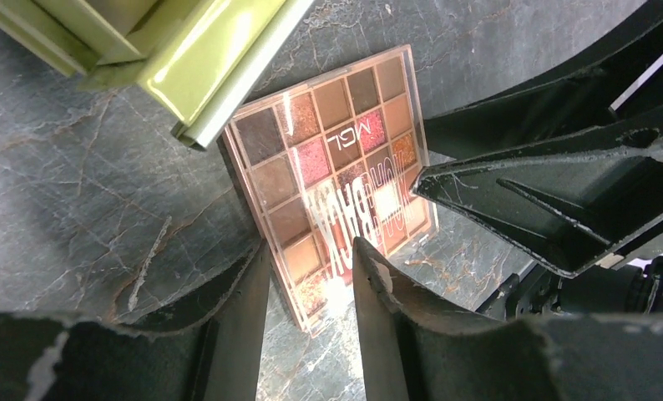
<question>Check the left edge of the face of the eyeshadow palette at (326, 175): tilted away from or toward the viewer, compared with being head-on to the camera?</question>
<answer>toward the viewer</answer>
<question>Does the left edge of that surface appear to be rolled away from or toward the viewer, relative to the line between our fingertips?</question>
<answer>toward the viewer</answer>
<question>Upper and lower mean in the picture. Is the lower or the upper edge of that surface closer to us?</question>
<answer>the upper edge</answer>
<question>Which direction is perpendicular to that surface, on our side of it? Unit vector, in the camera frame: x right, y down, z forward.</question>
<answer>[0.63, 0.18, -0.76]</answer>
